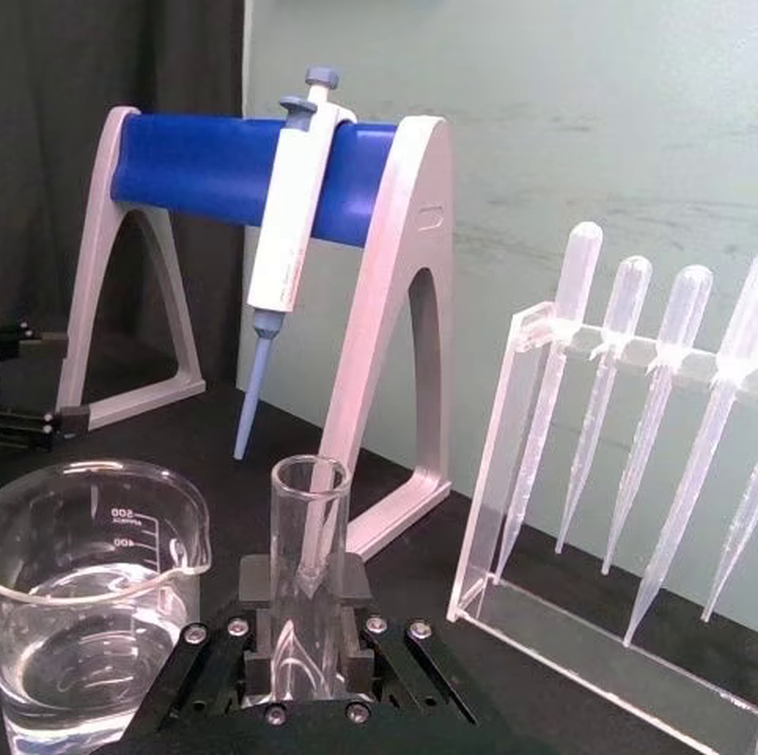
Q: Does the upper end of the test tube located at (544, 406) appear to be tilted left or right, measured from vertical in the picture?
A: Right.
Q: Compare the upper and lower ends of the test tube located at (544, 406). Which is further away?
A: Lower.
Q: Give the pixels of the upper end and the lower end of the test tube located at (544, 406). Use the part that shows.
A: (592, 222) and (497, 582)
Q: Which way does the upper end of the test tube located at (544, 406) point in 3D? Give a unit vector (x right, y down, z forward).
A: [0.12, -0.91, -0.40]
